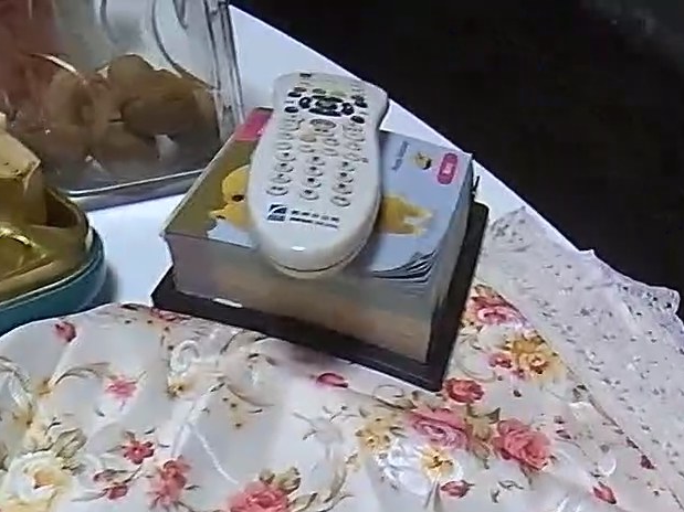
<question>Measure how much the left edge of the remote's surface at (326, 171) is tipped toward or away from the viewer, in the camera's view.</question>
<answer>7° toward</answer>
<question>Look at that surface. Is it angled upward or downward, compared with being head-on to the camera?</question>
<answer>Up</answer>
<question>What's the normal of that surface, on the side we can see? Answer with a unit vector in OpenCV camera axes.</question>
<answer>(0.09, -0.83, -0.56)</answer>
